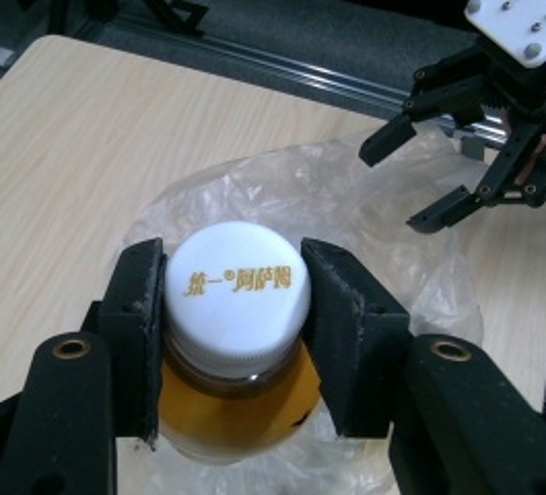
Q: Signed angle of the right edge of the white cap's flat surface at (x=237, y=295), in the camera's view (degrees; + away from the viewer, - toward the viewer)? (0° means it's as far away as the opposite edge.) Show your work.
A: Normal (right, down, forward): [0.15, -0.53, -0.83]
Result: 6
